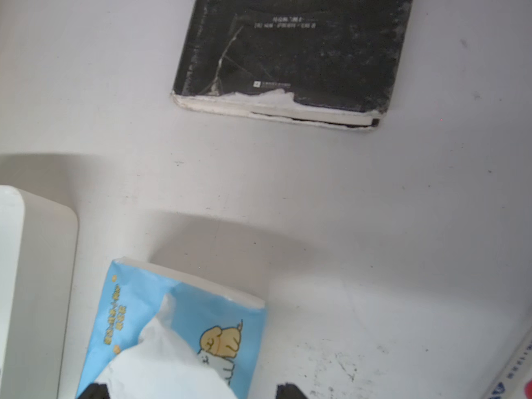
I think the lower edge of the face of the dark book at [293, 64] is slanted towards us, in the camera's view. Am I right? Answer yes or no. Yes.
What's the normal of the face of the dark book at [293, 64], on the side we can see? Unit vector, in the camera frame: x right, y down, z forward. [-0.02, -0.29, -0.96]
